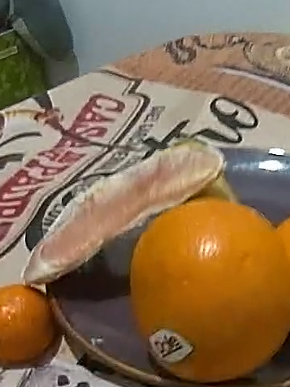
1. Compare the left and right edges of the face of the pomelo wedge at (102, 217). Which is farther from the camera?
The left edge
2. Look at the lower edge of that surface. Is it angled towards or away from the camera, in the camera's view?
Towards the camera
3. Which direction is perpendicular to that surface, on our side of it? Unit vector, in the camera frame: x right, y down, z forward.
[-0.19, -0.47, -0.86]
